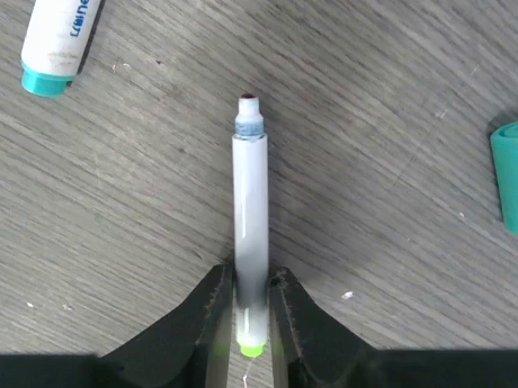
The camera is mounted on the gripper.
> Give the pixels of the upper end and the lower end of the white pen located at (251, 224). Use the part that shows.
(248, 93) and (254, 357)
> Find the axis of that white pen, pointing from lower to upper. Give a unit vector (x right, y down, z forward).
[-0.01, -0.92, -0.38]
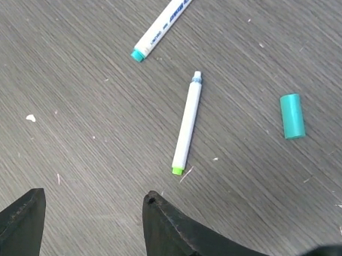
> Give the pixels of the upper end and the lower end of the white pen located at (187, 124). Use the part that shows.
(198, 71) and (177, 175)
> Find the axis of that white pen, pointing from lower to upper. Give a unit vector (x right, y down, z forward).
[0.19, -0.98, 0.11]
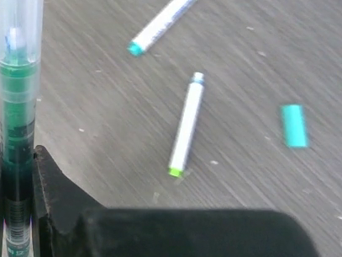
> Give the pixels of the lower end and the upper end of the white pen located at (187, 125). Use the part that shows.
(175, 176) and (199, 72)
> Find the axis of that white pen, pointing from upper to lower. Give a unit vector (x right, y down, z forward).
[-0.23, 0.96, -0.13]
